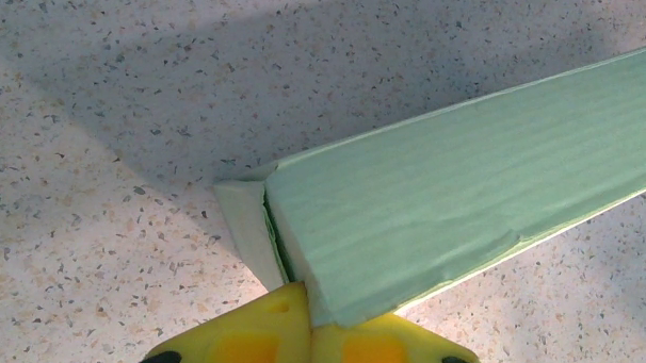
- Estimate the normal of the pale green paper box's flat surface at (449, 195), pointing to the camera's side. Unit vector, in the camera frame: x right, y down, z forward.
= x=0.20, y=-0.48, z=-0.86
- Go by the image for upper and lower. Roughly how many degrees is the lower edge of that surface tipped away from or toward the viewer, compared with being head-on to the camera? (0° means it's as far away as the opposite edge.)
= toward the viewer by 30 degrees
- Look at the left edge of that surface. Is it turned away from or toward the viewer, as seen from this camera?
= toward the viewer
